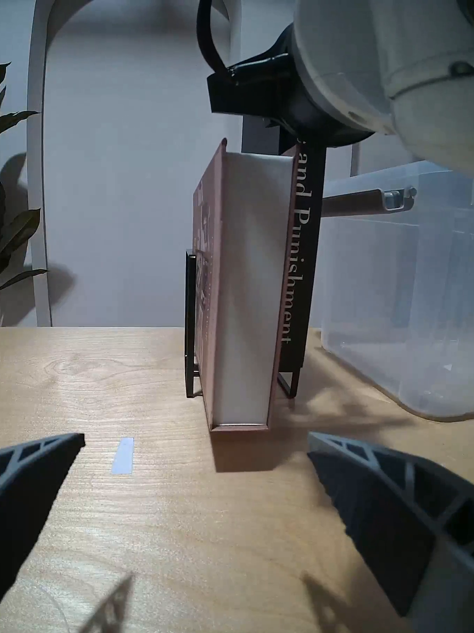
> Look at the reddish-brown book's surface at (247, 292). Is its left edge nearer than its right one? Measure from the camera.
Yes.
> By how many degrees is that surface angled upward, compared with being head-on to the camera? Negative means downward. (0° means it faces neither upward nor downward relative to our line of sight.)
-9
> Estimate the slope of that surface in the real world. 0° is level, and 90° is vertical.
89°.
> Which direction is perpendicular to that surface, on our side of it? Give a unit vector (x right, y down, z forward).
[0.16, 0.23, -0.96]
